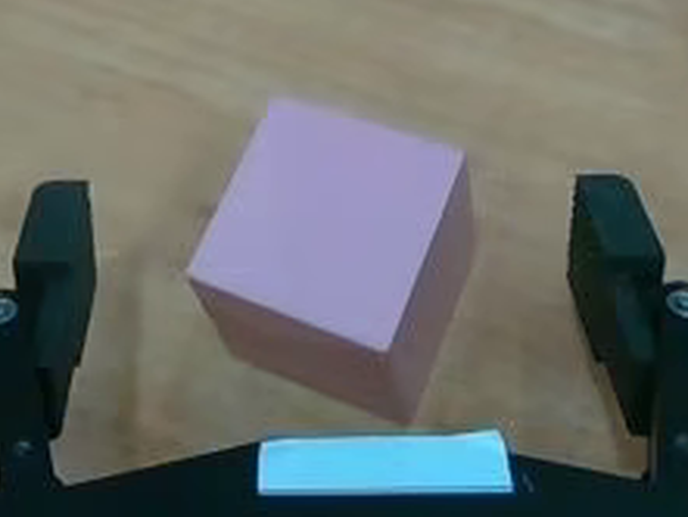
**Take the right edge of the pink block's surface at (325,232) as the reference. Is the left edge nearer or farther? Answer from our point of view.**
farther

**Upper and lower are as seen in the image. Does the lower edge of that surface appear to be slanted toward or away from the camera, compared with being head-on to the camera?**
toward

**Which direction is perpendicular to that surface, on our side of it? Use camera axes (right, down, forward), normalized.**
(-0.12, -0.40, -0.91)

